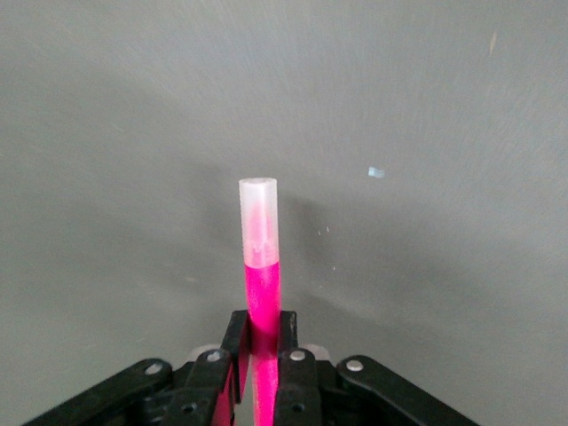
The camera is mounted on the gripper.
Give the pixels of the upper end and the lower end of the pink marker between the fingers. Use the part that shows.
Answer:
column 259, row 178 and column 267, row 425
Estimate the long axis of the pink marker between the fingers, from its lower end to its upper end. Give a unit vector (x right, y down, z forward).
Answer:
[-0.02, -0.98, -0.20]
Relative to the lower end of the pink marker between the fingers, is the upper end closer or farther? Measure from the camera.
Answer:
closer
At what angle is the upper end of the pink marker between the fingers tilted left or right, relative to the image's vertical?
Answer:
left by 2°
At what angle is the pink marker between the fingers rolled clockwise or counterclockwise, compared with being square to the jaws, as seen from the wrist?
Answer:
0°
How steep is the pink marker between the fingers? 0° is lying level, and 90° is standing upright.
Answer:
4°
